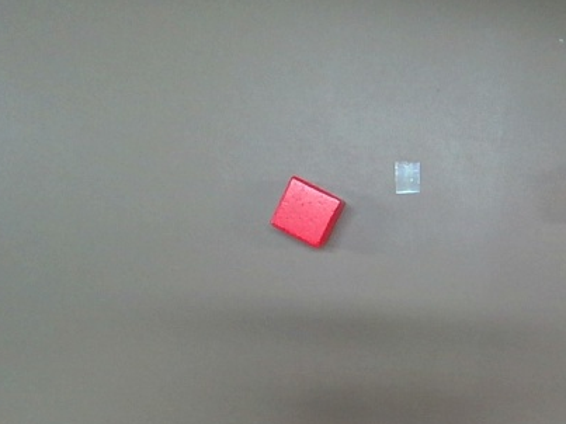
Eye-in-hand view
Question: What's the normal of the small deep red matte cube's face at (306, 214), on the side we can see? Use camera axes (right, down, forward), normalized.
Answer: x=-0.19, y=-0.01, z=-0.98

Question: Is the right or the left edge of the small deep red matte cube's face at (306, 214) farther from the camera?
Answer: Left

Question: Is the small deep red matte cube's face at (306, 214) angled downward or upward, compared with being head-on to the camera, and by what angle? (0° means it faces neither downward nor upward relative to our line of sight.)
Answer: Up by 1°

